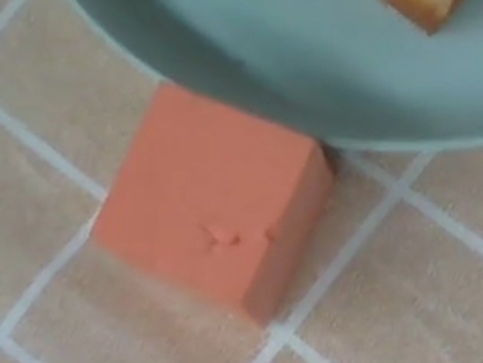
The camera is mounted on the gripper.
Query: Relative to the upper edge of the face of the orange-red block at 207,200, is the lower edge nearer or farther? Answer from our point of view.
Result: Nearer
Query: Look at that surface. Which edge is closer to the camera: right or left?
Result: Right
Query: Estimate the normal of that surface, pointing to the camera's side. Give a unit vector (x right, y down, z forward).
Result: (-0.15, -0.19, -0.97)
